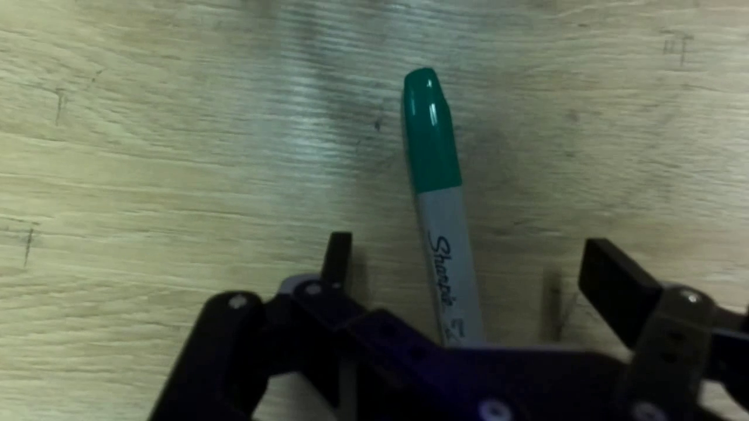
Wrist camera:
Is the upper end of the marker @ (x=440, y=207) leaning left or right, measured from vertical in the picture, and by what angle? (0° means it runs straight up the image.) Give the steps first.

Ends: upper (x=418, y=69); lower (x=462, y=347)
Result: 9 degrees left

